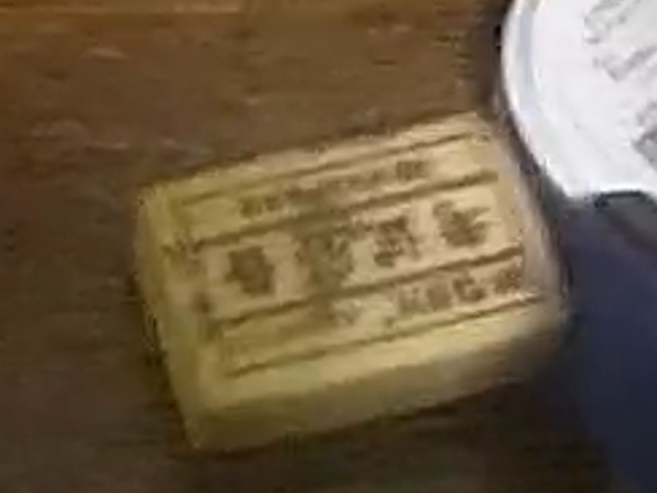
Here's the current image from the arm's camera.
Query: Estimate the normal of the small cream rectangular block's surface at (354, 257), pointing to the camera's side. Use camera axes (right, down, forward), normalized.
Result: (0.20, -0.51, -0.84)
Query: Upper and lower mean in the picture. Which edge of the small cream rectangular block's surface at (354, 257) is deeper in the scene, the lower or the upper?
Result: the upper edge
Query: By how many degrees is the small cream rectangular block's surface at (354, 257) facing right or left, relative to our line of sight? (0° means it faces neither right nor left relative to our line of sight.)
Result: 14 deg right
